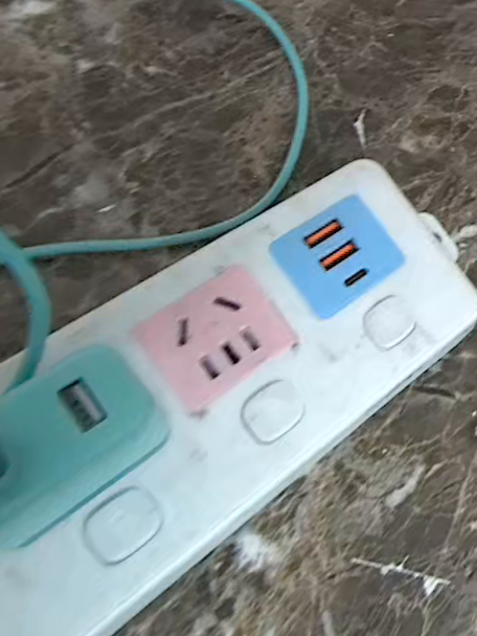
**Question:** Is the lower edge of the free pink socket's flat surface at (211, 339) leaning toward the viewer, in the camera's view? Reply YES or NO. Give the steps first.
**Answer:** Normal (right, down, forward): [-0.07, -0.27, -0.96]
Result: YES

